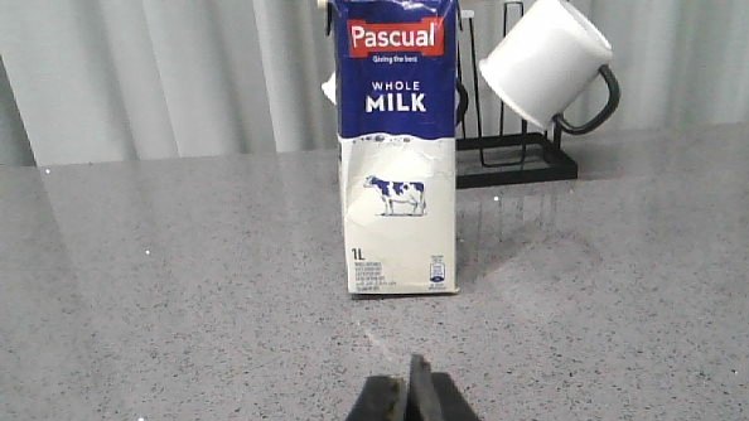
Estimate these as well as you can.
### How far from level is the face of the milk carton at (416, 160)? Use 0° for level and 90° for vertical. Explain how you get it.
Normal (right, down, forward): x=-0.09, y=0.35, z=-0.93
Up: x=-0.08, y=-0.93, z=-0.37
Result: 89°

